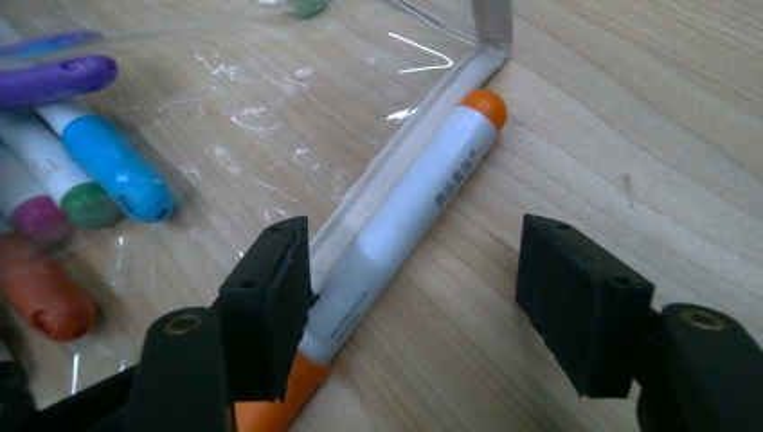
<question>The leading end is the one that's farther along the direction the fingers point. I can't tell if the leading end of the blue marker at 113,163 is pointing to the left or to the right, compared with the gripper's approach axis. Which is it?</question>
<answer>Left.</answer>
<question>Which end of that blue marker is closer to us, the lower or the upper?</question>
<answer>Lower.</answer>
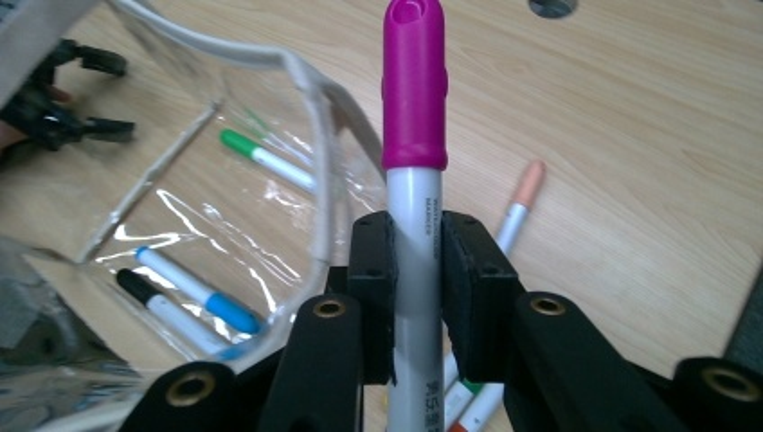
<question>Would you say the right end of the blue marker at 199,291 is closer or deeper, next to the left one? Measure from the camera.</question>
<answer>Closer.</answer>
